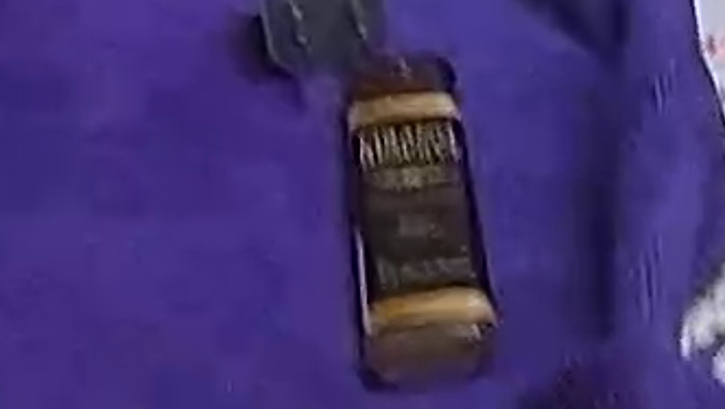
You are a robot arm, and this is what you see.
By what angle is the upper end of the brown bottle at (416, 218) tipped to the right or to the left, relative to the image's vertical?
Left by 4°.

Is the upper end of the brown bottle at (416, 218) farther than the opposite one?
Yes.

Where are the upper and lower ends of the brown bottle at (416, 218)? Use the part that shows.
(404, 54) and (429, 382)

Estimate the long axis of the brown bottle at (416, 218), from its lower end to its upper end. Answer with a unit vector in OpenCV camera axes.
[-0.02, -0.67, 0.74]

